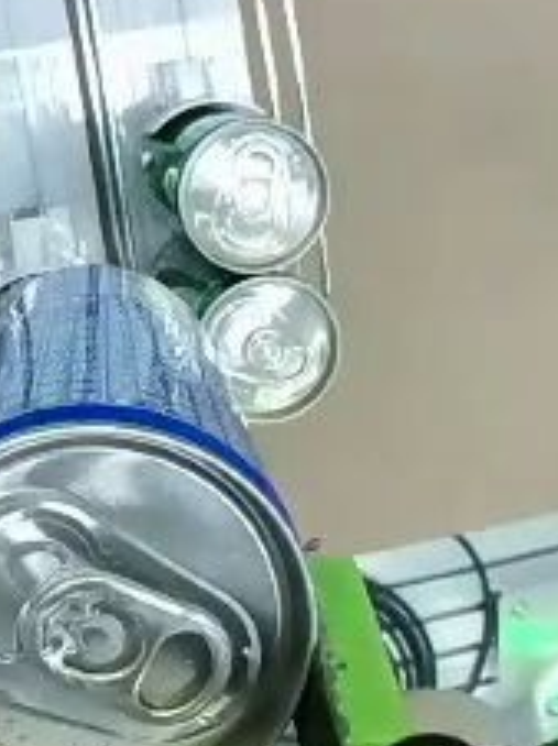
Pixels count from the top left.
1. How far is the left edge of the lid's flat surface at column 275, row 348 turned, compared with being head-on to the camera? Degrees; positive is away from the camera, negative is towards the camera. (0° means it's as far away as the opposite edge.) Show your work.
Normal (right, down, forward): (0.35, 0.22, -0.91)
Result: -20
